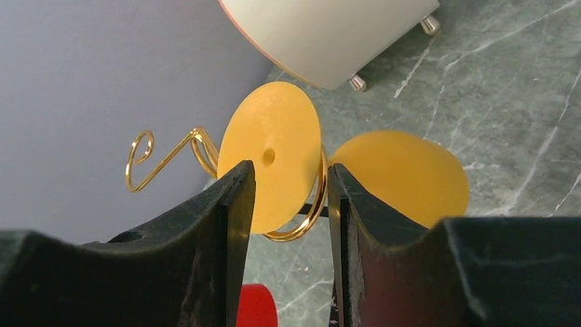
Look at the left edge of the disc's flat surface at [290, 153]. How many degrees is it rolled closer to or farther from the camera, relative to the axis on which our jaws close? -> Farther by 38 degrees.
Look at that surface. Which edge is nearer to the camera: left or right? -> Right.
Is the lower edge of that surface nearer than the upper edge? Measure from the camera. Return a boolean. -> True
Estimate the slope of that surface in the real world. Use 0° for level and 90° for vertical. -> 4 degrees.
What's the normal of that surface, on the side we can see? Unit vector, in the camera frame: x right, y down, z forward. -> [-0.65, -0.17, -0.74]
